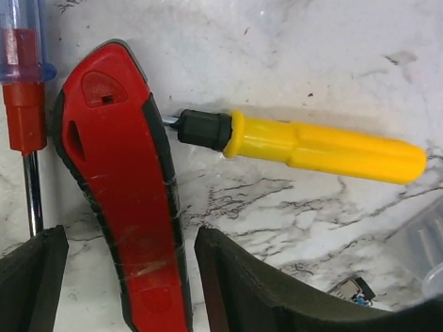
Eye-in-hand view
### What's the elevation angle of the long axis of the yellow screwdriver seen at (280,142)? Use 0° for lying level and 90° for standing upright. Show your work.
Ends: right (424,168); left (162,121)
Axis, left to right (right, down, forward): x=0.95, y=0.17, z=0.27
Up: x=0.29, y=0.33, z=-0.90
Result: 5 deg

